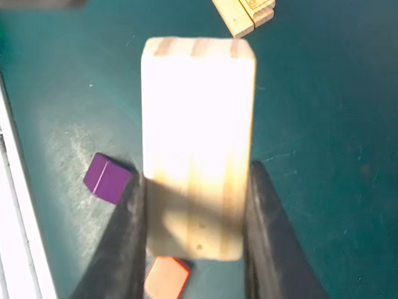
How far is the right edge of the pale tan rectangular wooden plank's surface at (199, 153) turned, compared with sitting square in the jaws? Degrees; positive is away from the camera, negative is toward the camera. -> -4
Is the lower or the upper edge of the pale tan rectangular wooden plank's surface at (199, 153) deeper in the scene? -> Lower
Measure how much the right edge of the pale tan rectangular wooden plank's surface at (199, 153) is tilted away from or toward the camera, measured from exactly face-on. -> 0 deg
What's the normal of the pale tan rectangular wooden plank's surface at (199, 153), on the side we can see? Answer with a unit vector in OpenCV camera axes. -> [0.00, 0.54, -0.84]
